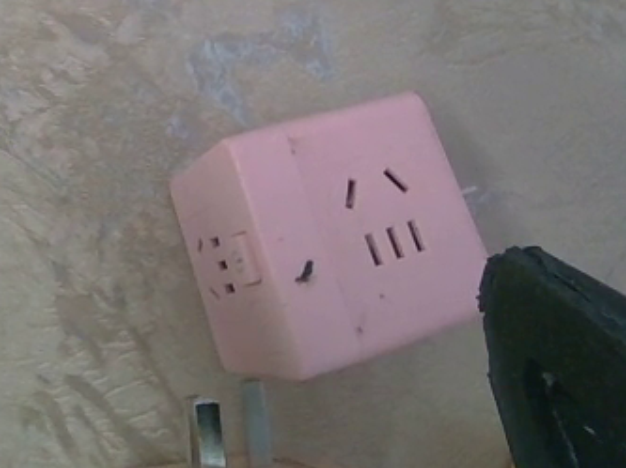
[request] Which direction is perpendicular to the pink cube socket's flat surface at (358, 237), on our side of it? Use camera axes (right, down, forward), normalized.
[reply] (0.42, -0.15, -0.90)
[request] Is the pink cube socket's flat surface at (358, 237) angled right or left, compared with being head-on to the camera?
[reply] right
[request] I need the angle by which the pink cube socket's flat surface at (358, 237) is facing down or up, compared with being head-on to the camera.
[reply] 9° up
